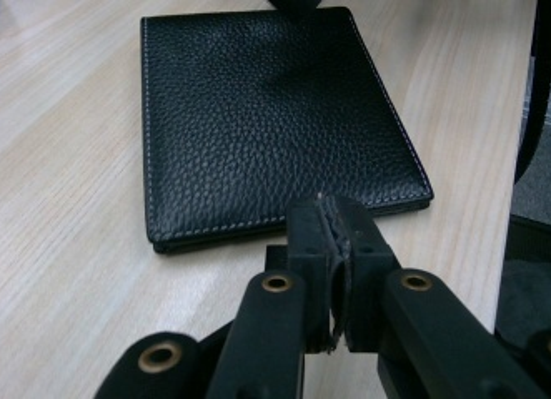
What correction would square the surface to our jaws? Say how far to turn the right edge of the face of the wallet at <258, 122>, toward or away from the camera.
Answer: Turn it toward the camera by 4 degrees.
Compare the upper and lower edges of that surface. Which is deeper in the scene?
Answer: The upper edge.
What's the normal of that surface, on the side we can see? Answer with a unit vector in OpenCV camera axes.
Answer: [0.02, -0.49, -0.87]
